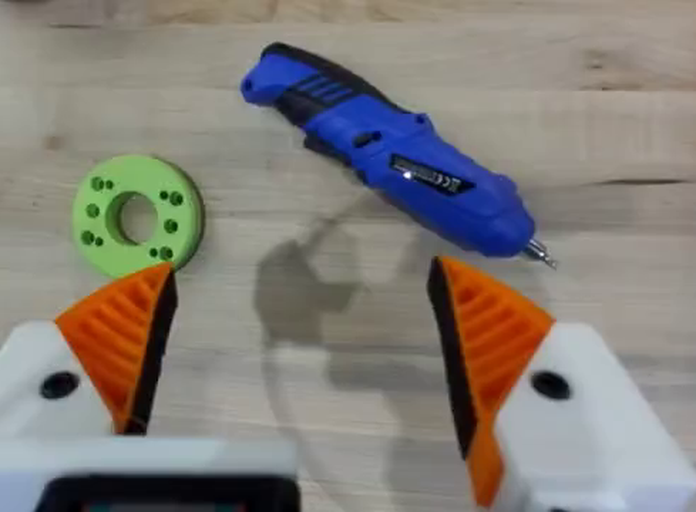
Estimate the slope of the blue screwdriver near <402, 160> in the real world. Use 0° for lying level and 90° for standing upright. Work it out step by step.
Ends: left <258, 55>; right <553, 269>
Axis, right to left (right, down, forward): [-0.79, -0.61, 0.03]
Up: [-0.02, 0.03, -1.00]
Result: 2 degrees

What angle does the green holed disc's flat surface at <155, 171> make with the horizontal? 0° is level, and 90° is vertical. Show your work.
Normal (right, down, forward): [-0.02, 0.03, -1.00]
Up: [-0.02, 0.03, -1.00]
Result: 0 degrees

